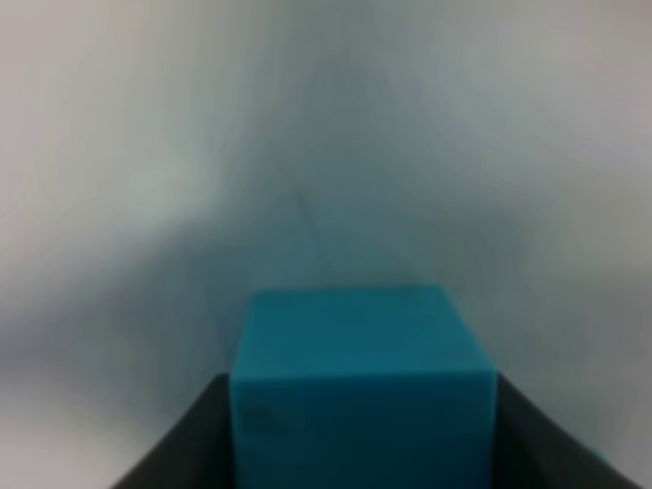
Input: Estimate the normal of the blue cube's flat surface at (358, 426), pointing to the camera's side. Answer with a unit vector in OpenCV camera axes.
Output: x=0.06, y=0.20, z=-0.98
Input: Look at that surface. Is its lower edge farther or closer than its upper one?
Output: Farther
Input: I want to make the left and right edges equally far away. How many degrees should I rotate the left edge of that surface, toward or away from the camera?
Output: Turn it away from the camera by 7 deg
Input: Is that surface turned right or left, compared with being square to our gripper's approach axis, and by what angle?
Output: Right by 2 deg
